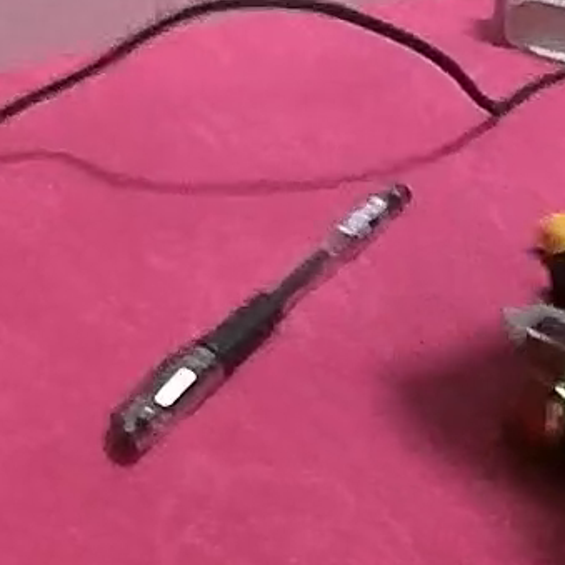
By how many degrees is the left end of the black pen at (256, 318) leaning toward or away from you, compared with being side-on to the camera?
Toward me by 49°

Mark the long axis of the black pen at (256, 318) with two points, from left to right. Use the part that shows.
(108, 453) and (408, 188)

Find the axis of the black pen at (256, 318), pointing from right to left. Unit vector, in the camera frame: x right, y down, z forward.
[-0.49, 0.43, -0.76]

